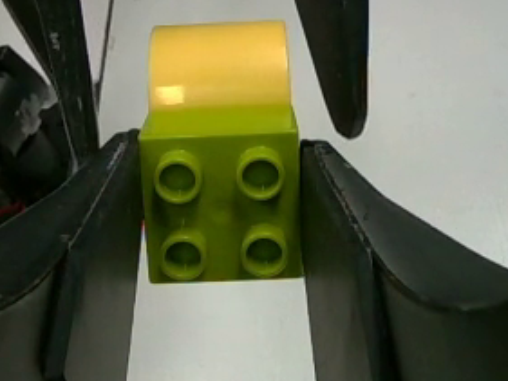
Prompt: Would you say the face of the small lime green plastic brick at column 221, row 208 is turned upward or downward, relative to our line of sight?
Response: Downward

